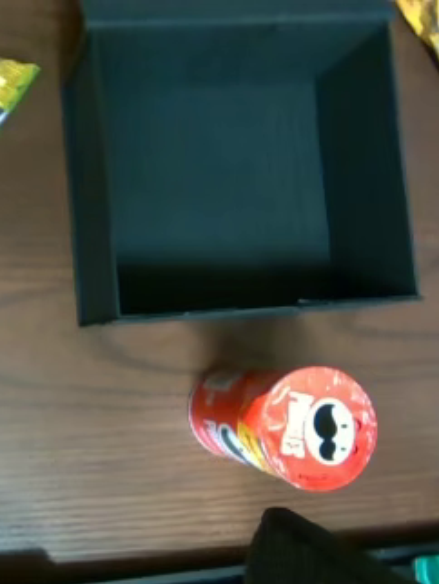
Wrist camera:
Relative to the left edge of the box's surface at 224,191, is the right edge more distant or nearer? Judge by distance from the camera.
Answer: More distant.
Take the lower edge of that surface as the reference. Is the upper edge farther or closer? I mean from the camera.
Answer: Farther.
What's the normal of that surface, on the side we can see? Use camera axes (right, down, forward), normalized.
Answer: [0.44, -0.10, -0.89]
